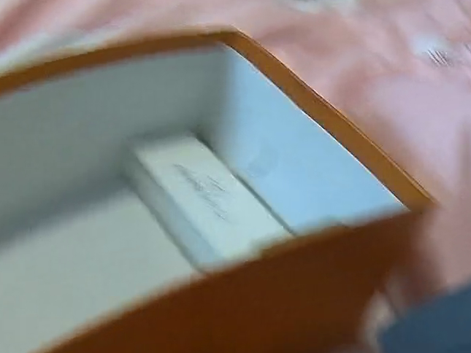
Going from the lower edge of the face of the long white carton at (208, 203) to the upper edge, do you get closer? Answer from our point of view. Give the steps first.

Normal (right, down, forward): [0.18, -0.80, -0.58]
Result: nope

